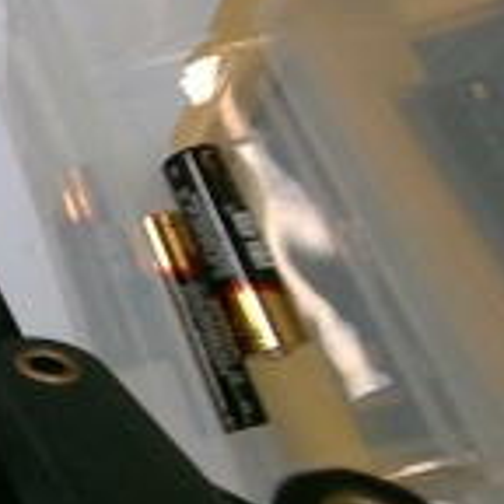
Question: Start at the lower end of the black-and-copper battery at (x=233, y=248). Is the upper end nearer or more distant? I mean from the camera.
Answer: more distant

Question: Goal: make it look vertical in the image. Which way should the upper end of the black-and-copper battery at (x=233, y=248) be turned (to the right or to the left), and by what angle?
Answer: turn it right by 21°

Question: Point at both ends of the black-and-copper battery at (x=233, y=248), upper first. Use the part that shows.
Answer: (x=193, y=146) and (x=274, y=356)

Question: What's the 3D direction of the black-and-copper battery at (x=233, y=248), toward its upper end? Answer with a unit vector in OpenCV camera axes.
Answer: [-0.30, -0.93, 0.21]

